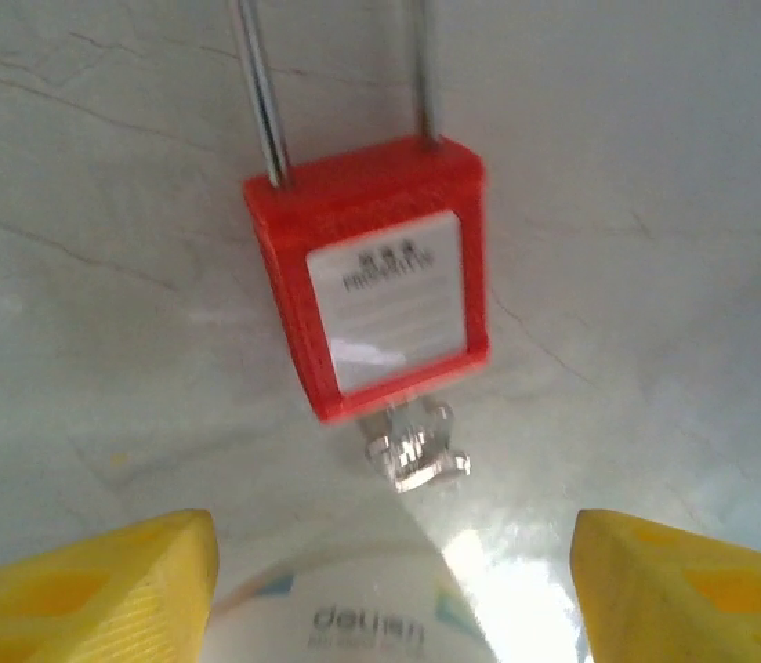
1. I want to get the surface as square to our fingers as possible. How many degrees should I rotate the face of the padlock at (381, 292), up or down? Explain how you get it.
Normal (right, down, forward): x=0.36, y=0.54, z=-0.76
Fingers: x=0.01, y=-0.44, z=0.90
Result: turn it 10° up
